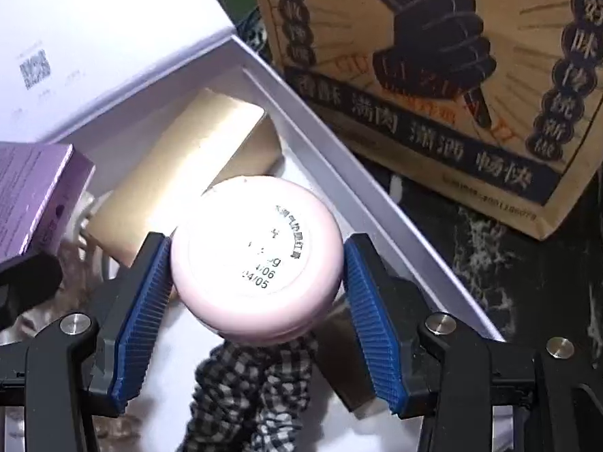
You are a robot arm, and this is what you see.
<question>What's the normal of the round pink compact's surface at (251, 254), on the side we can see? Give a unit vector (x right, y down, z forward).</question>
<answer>(-0.01, -0.43, -0.90)</answer>
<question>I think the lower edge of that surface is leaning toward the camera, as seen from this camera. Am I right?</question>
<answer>Yes</answer>
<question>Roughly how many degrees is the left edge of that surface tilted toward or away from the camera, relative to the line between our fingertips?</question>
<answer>5° away</answer>
